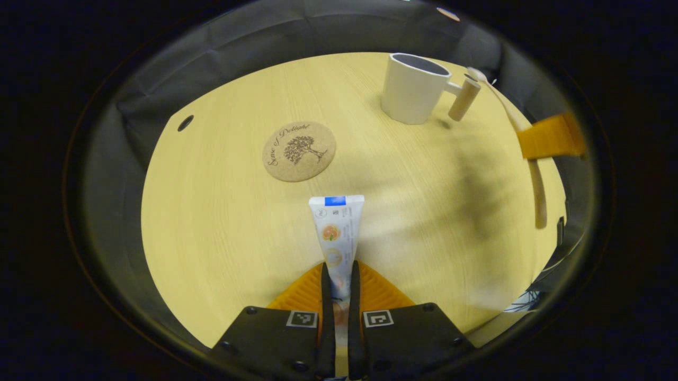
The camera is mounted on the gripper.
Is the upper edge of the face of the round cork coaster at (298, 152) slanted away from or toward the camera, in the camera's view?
Away
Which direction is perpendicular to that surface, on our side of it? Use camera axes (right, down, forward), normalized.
[-0.03, -0.35, -0.94]
